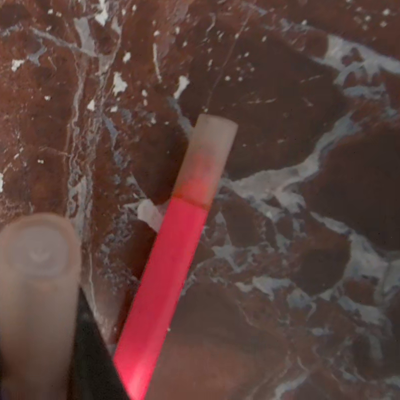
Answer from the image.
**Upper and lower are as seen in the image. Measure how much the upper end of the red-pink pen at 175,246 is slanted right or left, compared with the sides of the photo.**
19° right

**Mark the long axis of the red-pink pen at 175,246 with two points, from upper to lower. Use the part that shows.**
220,117 and 124,394

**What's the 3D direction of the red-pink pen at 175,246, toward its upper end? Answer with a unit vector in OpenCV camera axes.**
[0.36, -0.93, 0.01]

